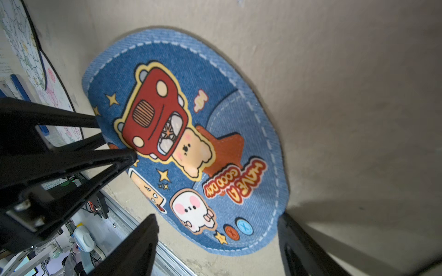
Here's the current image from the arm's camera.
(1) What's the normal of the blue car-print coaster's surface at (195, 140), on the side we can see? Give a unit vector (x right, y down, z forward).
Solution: [-0.48, 0.41, -0.77]
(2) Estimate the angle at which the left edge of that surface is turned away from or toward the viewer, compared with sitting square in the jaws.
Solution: Away from the viewer by 29 degrees.
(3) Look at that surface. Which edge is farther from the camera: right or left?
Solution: The left edge.
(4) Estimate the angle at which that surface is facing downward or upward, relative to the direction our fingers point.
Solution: Downward by 2 degrees.
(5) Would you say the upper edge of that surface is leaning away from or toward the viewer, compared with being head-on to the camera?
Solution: Toward the viewer.
